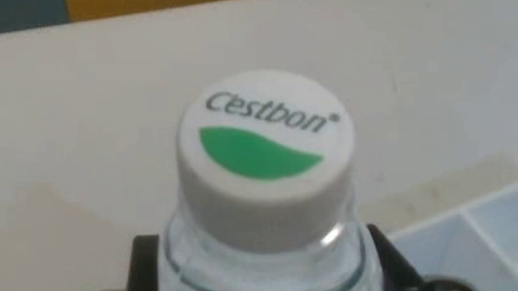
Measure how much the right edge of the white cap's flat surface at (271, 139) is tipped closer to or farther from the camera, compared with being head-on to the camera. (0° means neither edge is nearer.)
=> Farther from the camera by 2 deg.
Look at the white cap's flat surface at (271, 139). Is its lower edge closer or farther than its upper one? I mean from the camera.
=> Closer.
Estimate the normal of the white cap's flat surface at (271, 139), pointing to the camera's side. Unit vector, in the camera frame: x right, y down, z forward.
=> (0.02, -0.65, -0.76)
